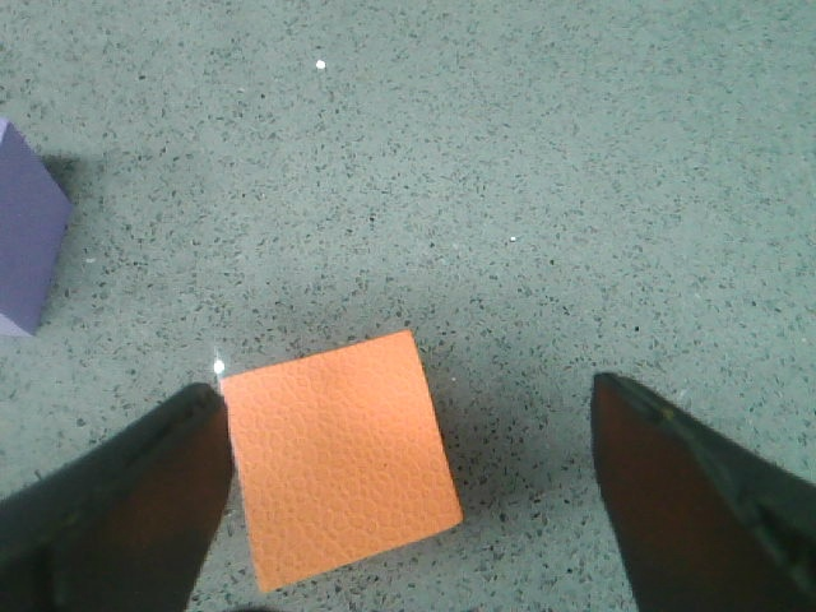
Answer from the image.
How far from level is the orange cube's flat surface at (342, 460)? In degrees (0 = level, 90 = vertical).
1°
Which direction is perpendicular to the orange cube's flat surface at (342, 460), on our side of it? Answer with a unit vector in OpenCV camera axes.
x=0.11, y=-0.36, z=-0.93
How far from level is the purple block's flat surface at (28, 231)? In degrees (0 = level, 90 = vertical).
88°
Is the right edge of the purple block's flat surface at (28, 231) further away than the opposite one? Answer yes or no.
yes
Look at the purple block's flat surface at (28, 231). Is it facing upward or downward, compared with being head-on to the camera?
downward
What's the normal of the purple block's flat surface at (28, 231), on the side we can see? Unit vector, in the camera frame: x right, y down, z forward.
x=0.99, y=0.09, z=0.12
